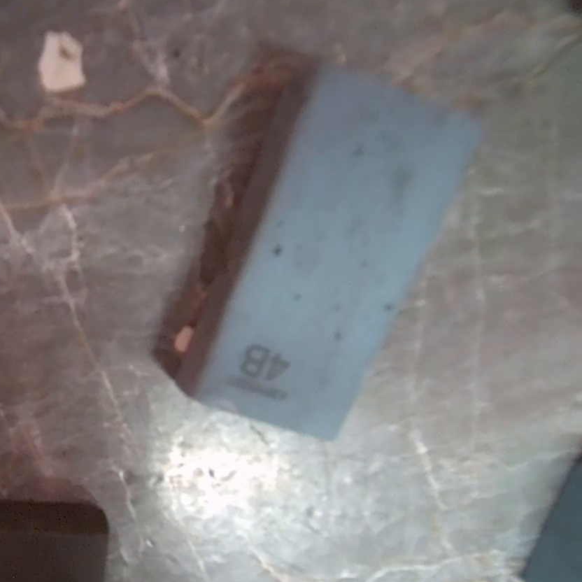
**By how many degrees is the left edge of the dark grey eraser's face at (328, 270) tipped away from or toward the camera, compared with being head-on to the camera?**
31 degrees toward the camera

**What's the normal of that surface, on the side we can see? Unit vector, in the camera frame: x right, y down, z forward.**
[0.46, 0.12, -0.88]

